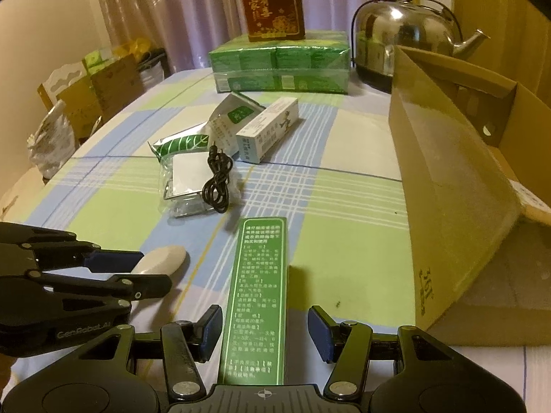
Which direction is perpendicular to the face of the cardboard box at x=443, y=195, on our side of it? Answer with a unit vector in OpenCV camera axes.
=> x=-0.97, y=-0.07, z=0.24
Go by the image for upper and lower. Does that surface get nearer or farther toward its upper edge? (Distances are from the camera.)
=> Farther
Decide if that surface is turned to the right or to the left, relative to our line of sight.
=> Left
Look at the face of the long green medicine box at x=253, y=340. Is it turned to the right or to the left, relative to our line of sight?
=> Left
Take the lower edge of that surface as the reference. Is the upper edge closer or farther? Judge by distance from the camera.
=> Farther
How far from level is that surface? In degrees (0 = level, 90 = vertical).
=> 1 degree
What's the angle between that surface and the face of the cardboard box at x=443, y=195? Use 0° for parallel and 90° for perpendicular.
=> 89 degrees
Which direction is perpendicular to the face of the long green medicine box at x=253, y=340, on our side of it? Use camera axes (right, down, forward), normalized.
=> x=-0.09, y=-0.72, z=-0.69
